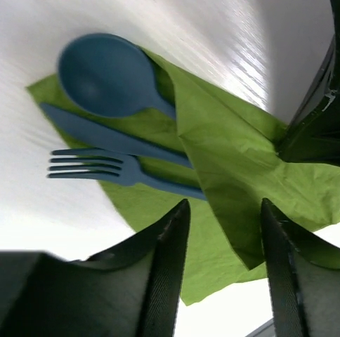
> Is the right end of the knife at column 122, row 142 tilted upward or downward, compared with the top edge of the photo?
Down
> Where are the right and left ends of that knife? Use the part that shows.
column 193, row 164 and column 36, row 114
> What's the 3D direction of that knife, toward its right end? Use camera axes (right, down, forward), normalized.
[0.95, 0.29, 0.11]
